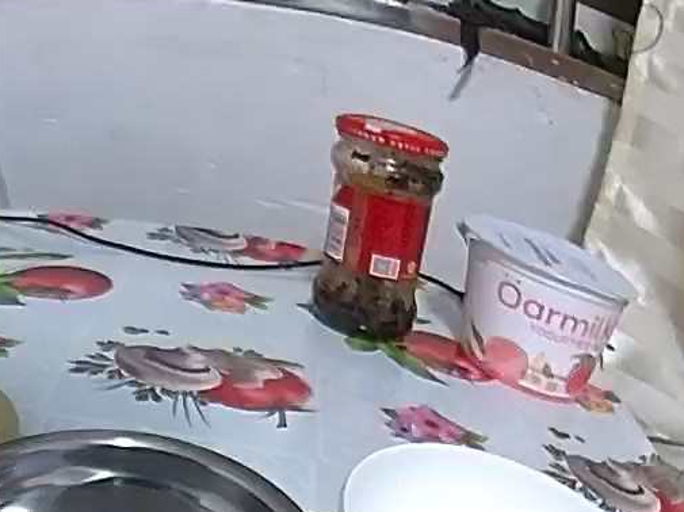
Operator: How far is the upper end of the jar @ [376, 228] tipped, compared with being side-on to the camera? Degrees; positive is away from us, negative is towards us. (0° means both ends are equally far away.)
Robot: -14
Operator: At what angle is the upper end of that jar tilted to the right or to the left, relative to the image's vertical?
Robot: 10° right
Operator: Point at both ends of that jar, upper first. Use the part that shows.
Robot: [393, 121] and [355, 335]
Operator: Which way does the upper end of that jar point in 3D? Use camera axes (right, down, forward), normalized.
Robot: [0.21, -0.94, -0.29]
